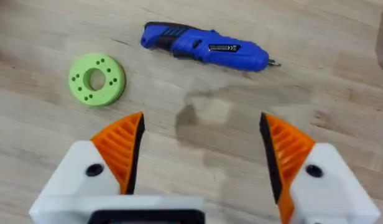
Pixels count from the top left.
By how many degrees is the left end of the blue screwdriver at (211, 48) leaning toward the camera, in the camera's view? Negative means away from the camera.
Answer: -5
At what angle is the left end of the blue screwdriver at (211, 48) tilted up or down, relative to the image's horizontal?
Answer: 14 deg up.
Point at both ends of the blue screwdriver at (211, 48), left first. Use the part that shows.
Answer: (141, 31) and (280, 65)
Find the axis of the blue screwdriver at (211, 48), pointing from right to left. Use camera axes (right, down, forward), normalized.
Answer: (-0.96, -0.25, 0.09)
